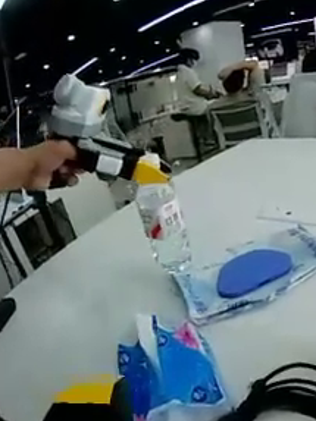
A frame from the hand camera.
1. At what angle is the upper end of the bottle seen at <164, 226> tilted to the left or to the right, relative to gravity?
0°
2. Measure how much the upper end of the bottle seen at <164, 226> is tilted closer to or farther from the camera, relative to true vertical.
0°
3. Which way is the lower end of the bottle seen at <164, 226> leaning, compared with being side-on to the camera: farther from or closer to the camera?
Farther
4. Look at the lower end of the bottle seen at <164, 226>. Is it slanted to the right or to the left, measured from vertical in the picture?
Right
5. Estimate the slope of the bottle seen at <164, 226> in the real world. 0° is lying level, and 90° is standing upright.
90°
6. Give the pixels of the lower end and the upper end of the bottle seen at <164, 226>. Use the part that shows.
<180, 271> and <149, 182>
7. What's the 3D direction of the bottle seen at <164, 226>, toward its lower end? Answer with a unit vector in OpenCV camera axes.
[0.32, 0.88, 0.34]
